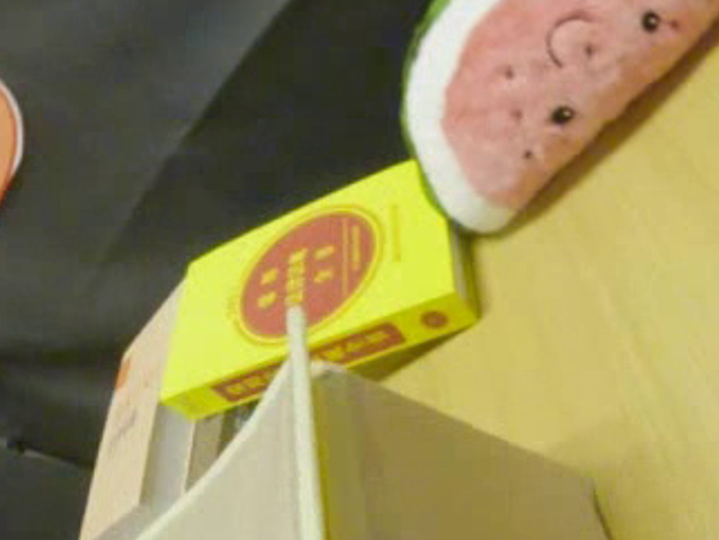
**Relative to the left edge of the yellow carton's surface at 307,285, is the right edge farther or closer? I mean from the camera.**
closer

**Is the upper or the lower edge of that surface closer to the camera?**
the lower edge

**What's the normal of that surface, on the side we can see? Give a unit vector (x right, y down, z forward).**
(-0.49, -0.58, -0.64)

